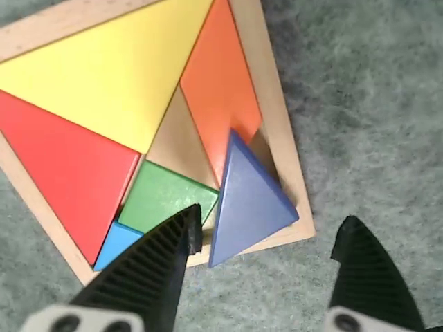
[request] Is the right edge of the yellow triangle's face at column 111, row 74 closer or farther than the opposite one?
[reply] closer
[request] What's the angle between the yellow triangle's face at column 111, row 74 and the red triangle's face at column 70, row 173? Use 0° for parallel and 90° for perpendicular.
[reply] 1°
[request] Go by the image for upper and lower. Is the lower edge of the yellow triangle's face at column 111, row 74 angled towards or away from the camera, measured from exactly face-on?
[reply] away
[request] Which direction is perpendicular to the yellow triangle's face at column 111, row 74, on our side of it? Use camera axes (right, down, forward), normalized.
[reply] [-0.10, 0.43, -0.90]
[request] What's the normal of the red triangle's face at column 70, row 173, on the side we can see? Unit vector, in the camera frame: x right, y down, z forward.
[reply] [-0.10, 0.44, -0.89]
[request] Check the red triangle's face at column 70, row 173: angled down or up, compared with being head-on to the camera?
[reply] down
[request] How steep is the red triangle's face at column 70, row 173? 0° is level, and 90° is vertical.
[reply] 1°
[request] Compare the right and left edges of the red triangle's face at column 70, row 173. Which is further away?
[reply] left
